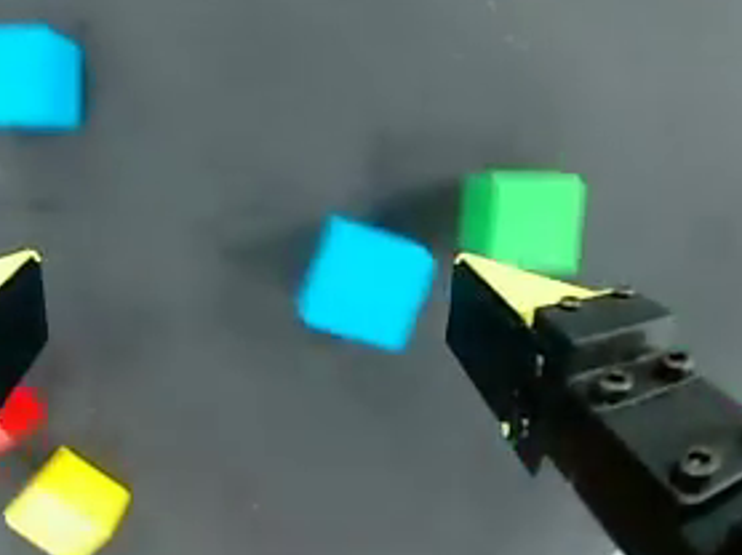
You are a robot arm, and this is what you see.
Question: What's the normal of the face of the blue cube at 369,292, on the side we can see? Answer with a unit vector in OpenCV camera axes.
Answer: (0.16, 0.21, -0.97)

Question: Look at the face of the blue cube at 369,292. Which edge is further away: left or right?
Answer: Right

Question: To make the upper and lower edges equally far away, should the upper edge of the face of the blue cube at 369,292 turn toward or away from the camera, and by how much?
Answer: Turn it away from the camera by 14 degrees

